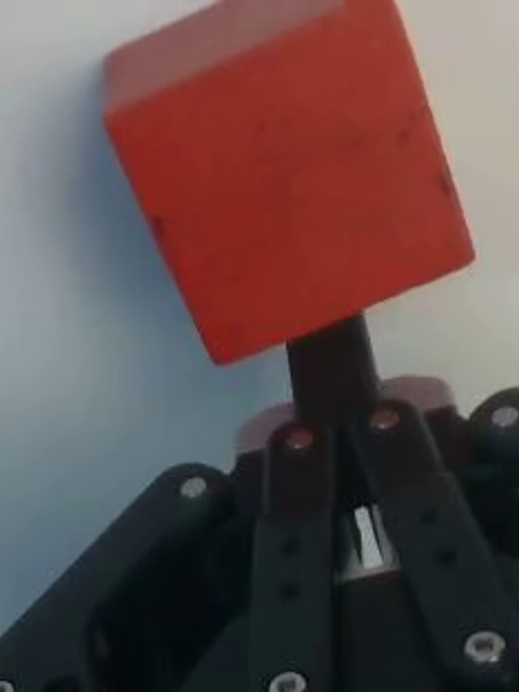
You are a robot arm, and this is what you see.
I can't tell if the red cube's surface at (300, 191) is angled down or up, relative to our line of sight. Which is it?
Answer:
down
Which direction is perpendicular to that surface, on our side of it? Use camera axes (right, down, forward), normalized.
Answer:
(-0.01, 0.34, -0.94)
